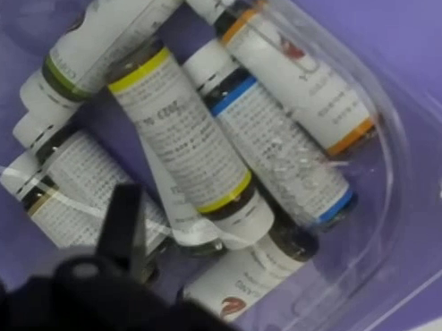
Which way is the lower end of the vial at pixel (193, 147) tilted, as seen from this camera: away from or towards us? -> Away
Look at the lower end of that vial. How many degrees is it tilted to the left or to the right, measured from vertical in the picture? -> 34 degrees right
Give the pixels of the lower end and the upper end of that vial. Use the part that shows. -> (256, 240) and (131, 54)
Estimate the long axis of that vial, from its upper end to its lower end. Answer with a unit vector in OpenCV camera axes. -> (0.51, 0.77, 0.37)
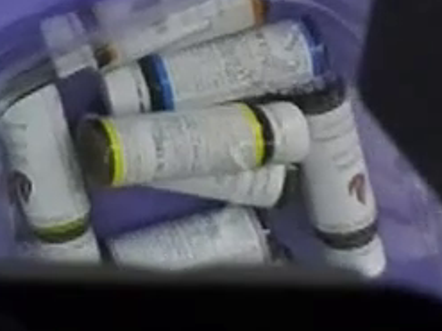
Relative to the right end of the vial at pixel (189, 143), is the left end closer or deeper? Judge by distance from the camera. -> Closer
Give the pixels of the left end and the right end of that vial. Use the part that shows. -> (78, 158) and (306, 128)
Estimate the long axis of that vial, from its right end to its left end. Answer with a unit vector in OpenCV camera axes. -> (-0.85, 0.15, -0.50)
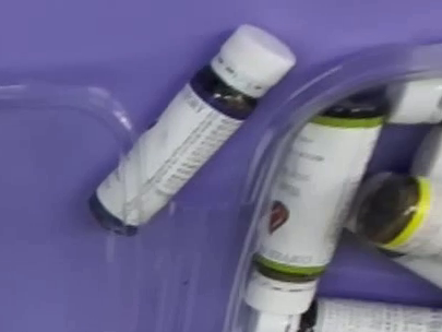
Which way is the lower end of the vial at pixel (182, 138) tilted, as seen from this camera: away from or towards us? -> Away
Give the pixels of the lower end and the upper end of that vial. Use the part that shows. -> (103, 227) and (273, 35)
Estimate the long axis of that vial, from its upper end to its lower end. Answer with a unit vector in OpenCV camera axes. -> (-0.61, 0.73, 0.31)
